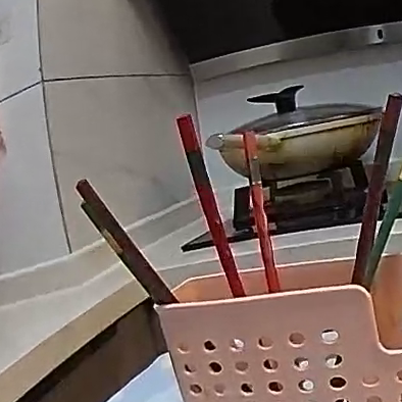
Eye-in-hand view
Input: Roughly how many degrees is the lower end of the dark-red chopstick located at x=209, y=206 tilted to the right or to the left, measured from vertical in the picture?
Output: right by 18°
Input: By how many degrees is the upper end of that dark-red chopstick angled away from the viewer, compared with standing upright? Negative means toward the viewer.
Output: -2
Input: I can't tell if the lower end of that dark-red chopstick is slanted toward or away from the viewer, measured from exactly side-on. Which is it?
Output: away
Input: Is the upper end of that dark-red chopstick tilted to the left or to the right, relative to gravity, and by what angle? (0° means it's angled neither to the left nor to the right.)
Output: left by 8°
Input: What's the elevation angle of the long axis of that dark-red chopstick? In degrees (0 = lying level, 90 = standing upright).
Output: 82°
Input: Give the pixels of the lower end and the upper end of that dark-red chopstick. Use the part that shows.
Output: x=240, y=297 and x=182, y=114
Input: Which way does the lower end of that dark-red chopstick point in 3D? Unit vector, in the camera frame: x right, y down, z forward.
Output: (0.34, 0.93, 0.13)
